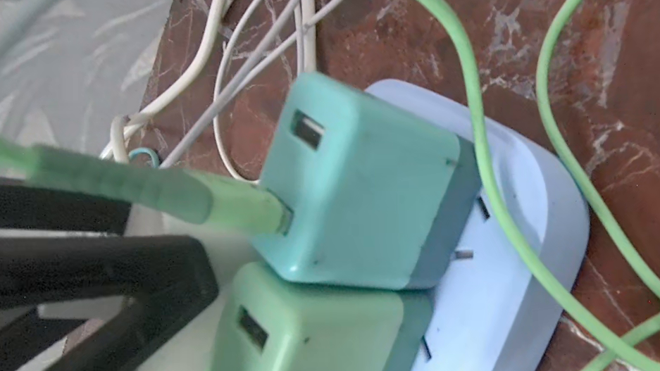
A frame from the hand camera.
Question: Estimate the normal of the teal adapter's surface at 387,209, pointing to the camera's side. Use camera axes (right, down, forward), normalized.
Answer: (0.39, 0.38, -0.84)

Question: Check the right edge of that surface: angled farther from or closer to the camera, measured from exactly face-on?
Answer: farther from the camera

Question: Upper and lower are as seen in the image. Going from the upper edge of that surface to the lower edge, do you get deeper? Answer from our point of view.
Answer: yes

